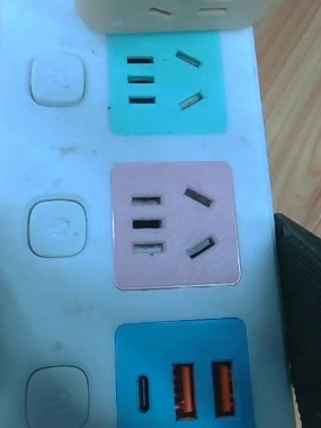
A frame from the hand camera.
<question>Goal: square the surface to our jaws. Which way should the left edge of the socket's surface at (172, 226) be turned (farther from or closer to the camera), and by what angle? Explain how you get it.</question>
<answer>Normal (right, down, forward): x=0.12, y=-0.17, z=-0.98
Line between the fingertips: x=1.00, y=0.02, z=0.03
Result: turn it 5° farther from the camera</answer>
